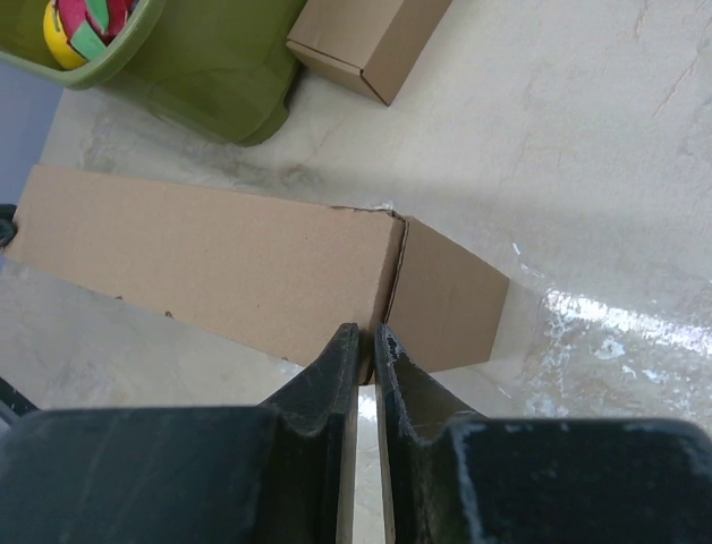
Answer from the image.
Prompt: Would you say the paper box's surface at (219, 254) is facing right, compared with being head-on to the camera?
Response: no

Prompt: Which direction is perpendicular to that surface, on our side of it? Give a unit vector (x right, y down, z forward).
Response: [-0.48, -0.19, -0.86]

